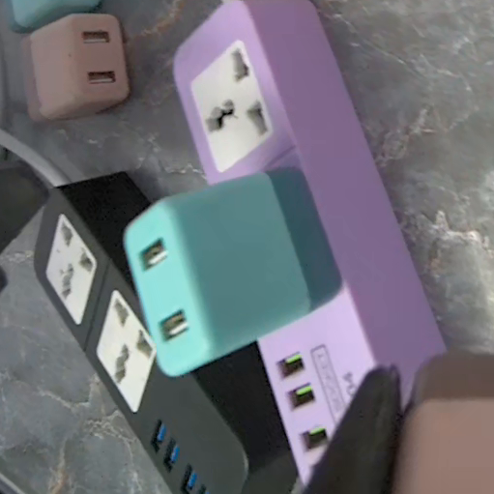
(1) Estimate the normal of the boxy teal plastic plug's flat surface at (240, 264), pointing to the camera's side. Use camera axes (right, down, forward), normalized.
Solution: x=0.49, y=-0.30, z=-0.82
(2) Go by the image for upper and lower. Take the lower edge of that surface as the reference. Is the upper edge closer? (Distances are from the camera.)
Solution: no
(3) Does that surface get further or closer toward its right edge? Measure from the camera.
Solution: further
